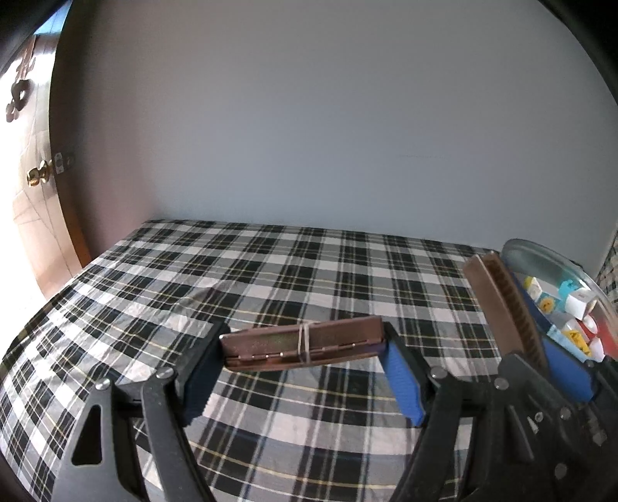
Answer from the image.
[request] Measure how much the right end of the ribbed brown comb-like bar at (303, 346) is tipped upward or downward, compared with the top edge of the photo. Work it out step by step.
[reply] Ends: right (384, 332); left (221, 353)
Result: up by 7°
